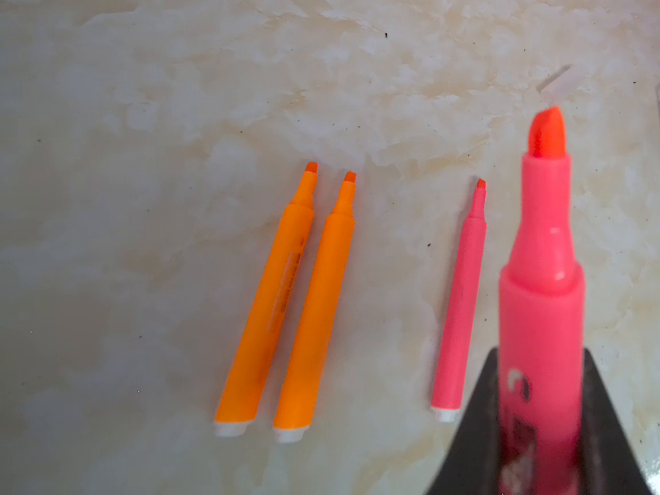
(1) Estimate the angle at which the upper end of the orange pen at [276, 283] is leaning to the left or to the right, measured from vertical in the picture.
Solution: 18° right
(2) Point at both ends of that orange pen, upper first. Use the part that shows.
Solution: [315, 162] and [228, 436]
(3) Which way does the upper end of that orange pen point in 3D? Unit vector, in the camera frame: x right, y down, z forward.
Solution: (0.21, -0.96, 0.16)
